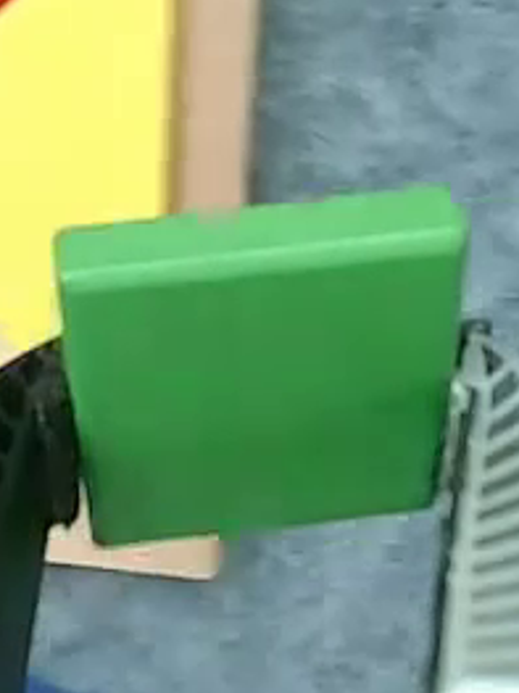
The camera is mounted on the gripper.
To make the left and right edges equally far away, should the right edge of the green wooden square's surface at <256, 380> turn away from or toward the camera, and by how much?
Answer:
turn it toward the camera by 6 degrees
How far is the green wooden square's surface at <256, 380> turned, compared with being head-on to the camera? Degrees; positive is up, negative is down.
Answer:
-39
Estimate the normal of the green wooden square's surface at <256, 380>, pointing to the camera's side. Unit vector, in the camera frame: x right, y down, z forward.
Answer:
[0.09, 0.61, -0.79]
